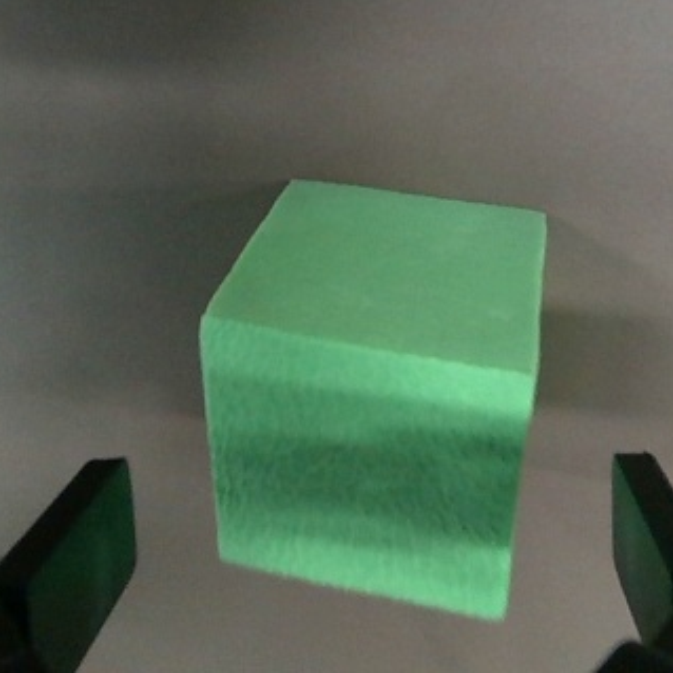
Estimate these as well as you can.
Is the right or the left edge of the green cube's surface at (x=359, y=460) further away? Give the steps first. Normal (right, down, forward): x=-0.28, y=0.55, z=-0.78
Result: left
